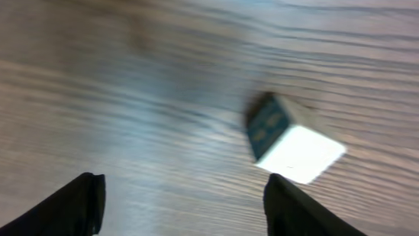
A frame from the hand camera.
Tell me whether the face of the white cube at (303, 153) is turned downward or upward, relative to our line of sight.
down
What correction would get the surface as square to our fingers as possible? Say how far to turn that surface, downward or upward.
turn it up by 6°
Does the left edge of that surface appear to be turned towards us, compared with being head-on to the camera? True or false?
true
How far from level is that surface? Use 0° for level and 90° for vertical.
1°
